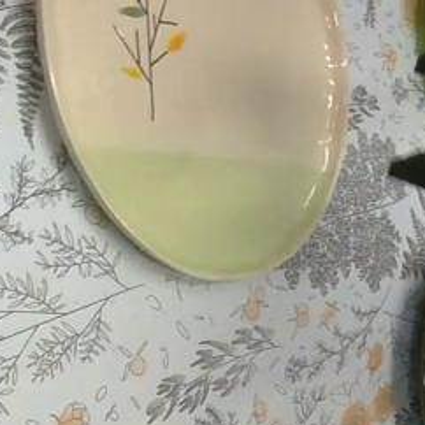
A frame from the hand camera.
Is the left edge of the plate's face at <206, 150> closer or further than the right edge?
Closer.
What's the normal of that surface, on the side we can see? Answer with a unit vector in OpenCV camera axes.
[0.70, -0.05, -0.71]
